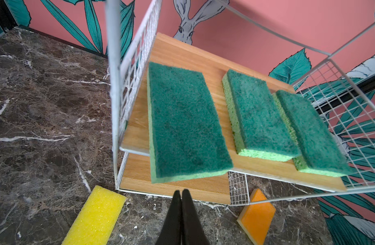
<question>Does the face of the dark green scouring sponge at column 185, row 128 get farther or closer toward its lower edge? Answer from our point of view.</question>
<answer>closer</answer>
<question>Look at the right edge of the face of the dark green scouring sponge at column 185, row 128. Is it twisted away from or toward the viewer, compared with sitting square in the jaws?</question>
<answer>away from the viewer</answer>
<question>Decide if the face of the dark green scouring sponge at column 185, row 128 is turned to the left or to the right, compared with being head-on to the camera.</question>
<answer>to the right</answer>
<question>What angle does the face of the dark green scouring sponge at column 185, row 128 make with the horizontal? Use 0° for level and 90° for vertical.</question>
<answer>4°</answer>
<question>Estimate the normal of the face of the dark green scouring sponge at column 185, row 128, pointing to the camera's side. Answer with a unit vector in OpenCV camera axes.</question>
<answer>[0.33, -0.53, -0.78]</answer>
